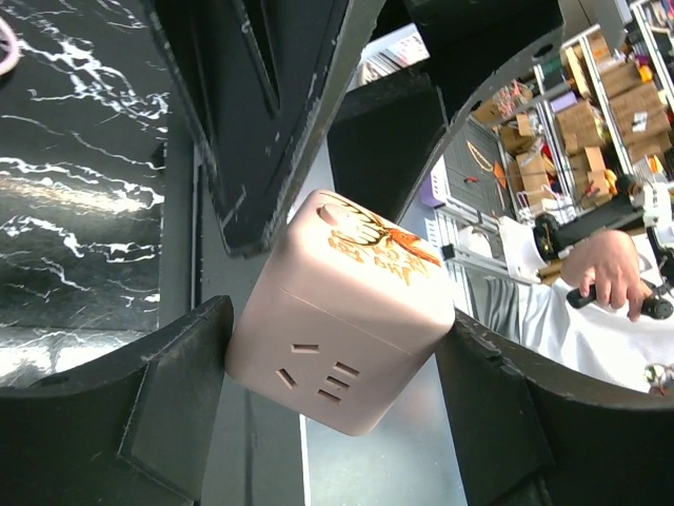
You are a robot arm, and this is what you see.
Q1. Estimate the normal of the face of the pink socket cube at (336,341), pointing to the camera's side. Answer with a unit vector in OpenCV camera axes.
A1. x=-0.11, y=0.43, z=-0.90

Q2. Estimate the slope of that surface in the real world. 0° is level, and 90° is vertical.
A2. 67 degrees.

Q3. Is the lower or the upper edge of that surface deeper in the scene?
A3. Lower.

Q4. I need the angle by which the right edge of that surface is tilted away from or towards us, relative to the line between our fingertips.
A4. Towards by 6 degrees.

